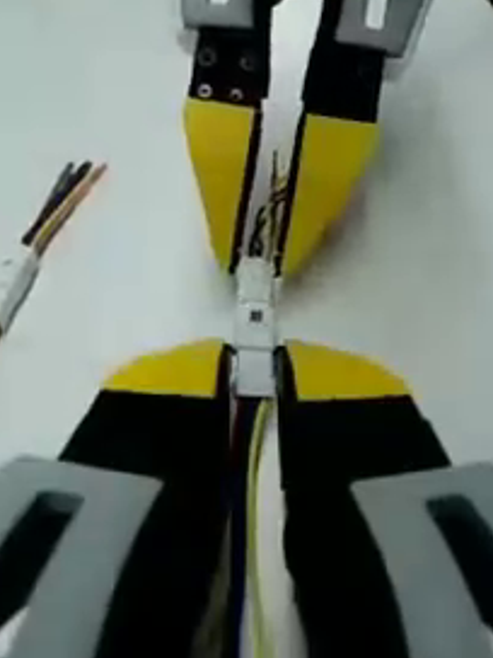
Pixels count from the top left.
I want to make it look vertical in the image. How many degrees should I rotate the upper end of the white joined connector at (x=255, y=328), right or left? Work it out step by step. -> Ends: upper (x=257, y=257); lower (x=254, y=397)
Result: turn it 1 degree left
